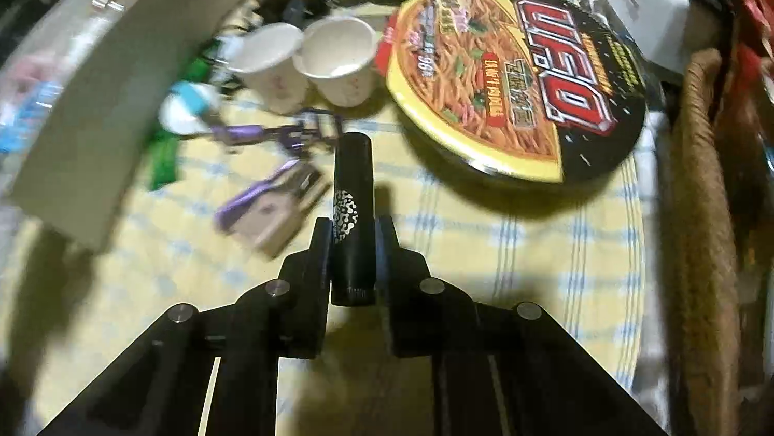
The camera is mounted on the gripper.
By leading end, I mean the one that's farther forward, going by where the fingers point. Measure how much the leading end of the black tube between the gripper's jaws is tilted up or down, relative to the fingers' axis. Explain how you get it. Ends: upper (353, 132); lower (353, 306)
Axis, lower to upper (right, down, forward): [-0.06, -0.88, 0.47]
Fingers: [-0.10, -0.47, 0.88]
Result: 33° up.
